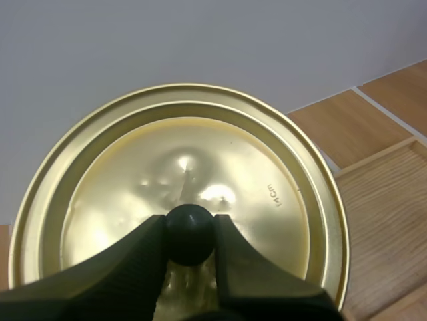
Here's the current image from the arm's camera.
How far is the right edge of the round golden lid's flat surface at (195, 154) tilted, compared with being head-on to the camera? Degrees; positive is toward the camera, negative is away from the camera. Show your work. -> Normal (right, down, forward): x=0.06, y=-0.26, z=-0.96
Result: 0
